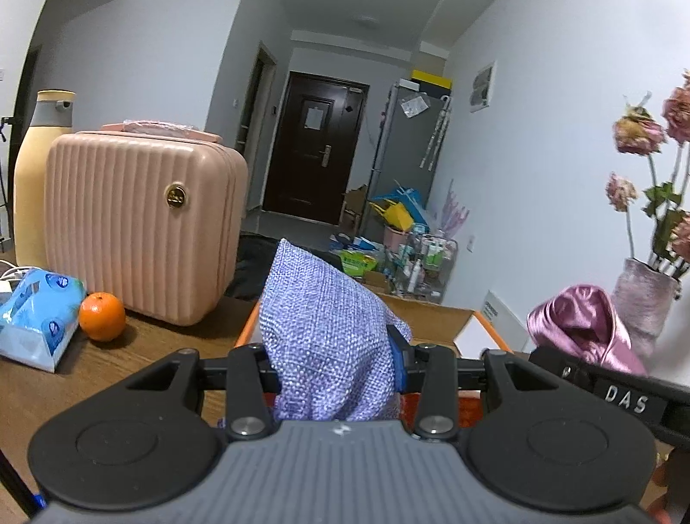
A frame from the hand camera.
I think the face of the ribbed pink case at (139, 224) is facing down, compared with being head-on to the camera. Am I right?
Yep
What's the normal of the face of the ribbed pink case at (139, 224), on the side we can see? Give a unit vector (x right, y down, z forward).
(0.03, 0.31, -0.95)
